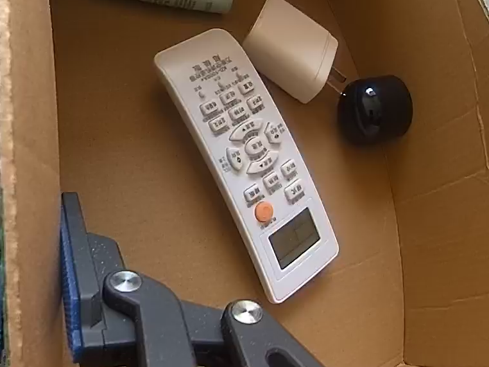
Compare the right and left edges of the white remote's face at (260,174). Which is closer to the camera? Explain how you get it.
Normal (right, down, forward): x=0.48, y=-0.13, z=-0.87
Result: The left edge.
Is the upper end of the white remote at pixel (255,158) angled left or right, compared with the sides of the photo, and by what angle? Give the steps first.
Ends: upper (190,33); lower (305,290)
Result: 24 degrees left.
